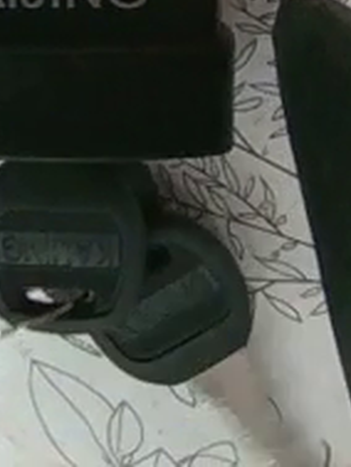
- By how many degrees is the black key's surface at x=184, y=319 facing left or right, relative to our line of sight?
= 3 deg right
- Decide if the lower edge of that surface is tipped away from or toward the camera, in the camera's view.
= Away from the camera
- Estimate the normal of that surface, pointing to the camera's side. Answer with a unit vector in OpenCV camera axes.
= (0.03, 0.50, -0.87)
